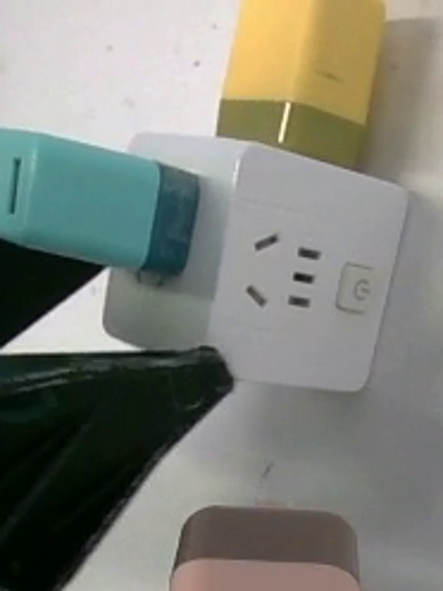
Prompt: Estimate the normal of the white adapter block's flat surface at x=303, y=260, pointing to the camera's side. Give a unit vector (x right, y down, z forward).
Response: x=0.51, y=0.19, z=-0.84

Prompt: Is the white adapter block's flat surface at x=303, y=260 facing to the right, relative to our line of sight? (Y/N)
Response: Y

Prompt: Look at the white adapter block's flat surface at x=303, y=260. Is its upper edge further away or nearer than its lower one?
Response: nearer

